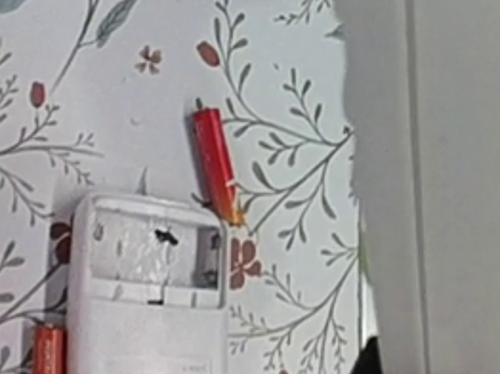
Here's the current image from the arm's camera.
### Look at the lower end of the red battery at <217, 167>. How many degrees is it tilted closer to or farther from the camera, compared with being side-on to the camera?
closer to the camera by 3 degrees

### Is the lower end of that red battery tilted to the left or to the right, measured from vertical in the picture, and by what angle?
to the right by 13 degrees

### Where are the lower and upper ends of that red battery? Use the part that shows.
<231, 228> and <204, 107>

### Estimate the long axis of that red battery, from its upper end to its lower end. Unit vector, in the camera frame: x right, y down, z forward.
(0.22, 0.98, -0.01)

